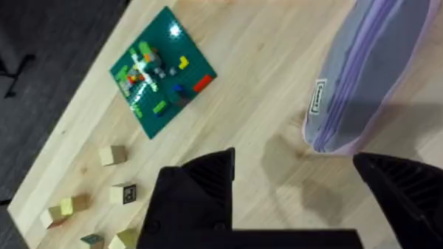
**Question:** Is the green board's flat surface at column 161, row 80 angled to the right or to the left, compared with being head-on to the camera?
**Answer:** left

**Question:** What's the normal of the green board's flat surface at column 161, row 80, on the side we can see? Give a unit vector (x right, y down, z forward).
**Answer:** x=-0.43, y=-0.07, z=-0.90

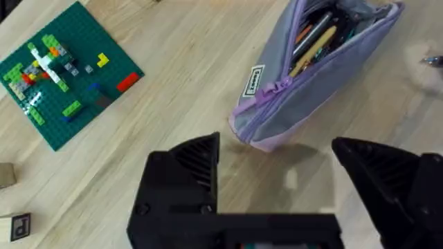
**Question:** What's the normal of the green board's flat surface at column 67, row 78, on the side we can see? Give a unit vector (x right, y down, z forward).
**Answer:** x=-0.03, y=-0.20, z=-0.98

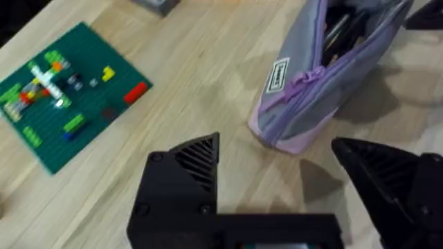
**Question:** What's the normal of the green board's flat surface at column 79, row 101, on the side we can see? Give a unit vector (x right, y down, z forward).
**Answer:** x=-0.03, y=-0.37, z=-0.93

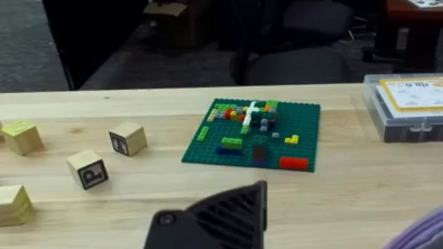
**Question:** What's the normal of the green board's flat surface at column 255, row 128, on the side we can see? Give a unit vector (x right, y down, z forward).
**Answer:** x=-0.08, y=-0.85, z=-0.52

